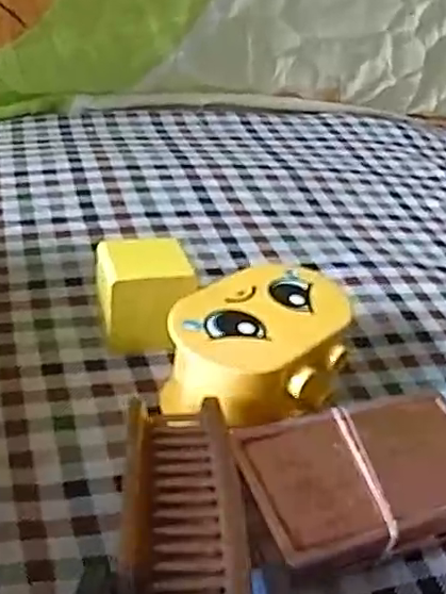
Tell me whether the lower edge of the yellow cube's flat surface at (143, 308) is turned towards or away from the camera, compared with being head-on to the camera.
away from the camera
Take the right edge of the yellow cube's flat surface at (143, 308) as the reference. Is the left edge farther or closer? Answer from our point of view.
closer
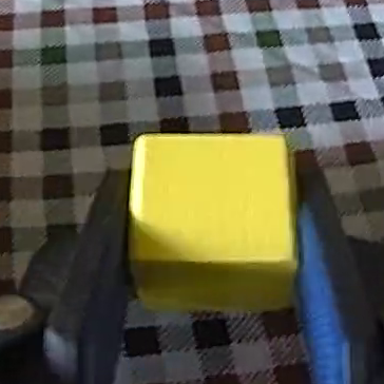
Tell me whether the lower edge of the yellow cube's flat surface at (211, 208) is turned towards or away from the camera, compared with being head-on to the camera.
towards the camera
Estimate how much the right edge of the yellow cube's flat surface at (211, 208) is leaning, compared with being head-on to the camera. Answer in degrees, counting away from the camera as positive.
-1
